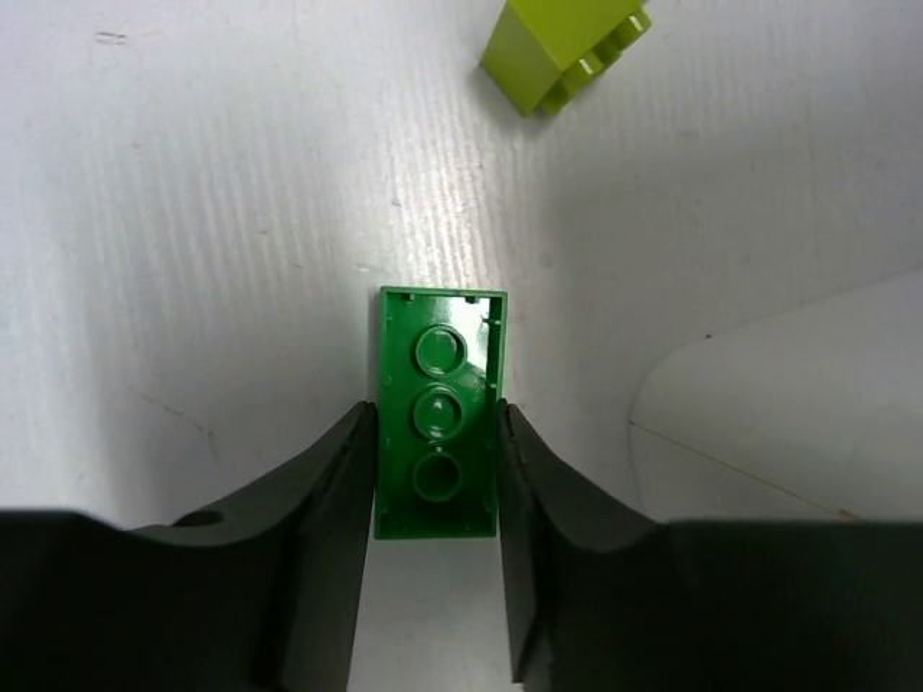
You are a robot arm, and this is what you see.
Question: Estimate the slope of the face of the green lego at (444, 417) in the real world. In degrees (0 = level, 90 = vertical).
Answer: 1 degree

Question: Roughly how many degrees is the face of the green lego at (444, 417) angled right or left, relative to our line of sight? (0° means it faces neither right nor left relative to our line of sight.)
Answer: Right by 6 degrees

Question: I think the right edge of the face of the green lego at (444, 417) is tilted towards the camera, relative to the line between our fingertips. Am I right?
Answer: No

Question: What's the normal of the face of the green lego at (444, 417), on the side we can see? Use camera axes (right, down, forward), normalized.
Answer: (0.14, 0.05, -0.99)

